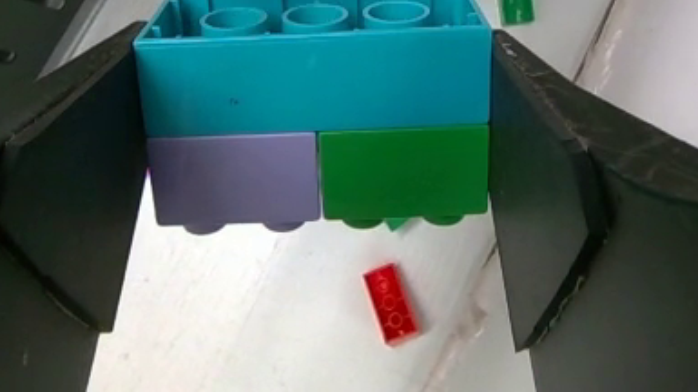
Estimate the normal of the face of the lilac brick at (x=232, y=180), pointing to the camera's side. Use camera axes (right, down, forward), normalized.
(0.02, 0.62, -0.78)

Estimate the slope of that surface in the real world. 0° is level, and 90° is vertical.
34 degrees

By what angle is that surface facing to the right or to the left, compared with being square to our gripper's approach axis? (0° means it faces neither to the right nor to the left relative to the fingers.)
1 degree right

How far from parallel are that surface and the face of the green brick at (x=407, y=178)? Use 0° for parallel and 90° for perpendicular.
1 degree

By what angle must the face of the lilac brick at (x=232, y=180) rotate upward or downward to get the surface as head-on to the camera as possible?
turn it 37 degrees up

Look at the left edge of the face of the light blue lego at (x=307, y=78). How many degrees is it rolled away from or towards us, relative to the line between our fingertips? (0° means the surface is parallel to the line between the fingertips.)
1 degree towards

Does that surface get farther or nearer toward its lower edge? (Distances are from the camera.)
farther

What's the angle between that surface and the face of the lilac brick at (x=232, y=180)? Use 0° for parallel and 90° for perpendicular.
4 degrees

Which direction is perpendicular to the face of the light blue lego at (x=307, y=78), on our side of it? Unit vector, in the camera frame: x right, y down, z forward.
(0.02, 0.56, -0.83)

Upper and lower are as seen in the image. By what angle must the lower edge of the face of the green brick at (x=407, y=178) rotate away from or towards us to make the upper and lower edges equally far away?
turn it 36 degrees towards us

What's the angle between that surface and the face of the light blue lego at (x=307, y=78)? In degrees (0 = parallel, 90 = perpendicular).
3 degrees

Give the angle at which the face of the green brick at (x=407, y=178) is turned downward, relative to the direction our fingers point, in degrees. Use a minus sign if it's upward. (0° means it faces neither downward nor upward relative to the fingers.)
-32

